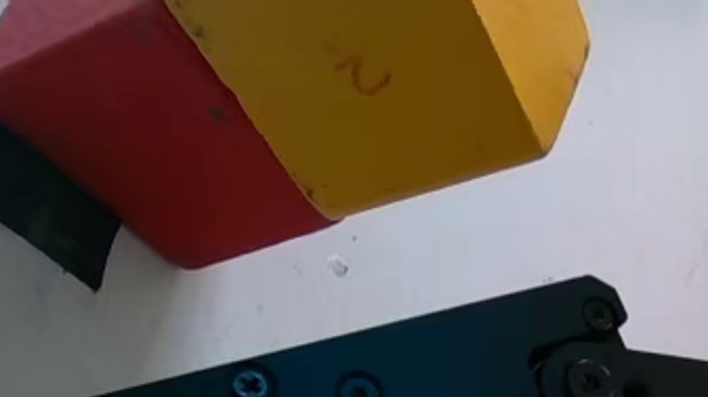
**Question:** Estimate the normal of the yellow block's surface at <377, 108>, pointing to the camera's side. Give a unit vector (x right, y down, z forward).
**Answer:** (-0.29, 0.60, -0.75)

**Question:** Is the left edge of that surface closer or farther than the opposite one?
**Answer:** farther

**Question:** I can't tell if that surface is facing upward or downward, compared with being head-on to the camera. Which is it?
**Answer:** downward

